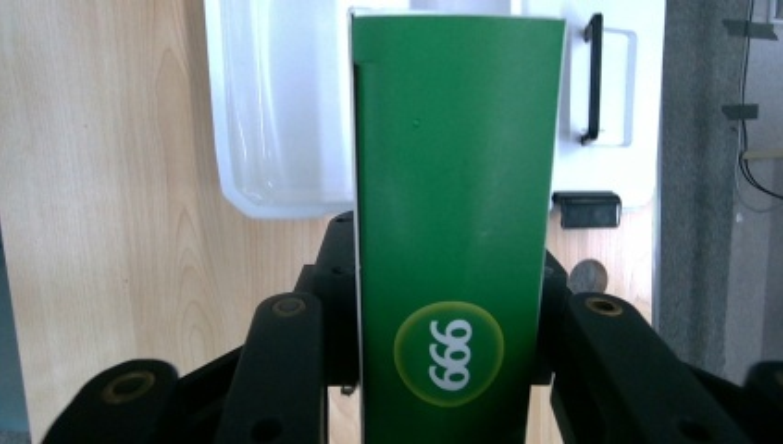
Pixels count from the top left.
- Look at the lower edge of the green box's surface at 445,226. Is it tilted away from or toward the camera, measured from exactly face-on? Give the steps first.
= Normal (right, down, forward): [0.02, 0.25, -0.97]
Result: Away.
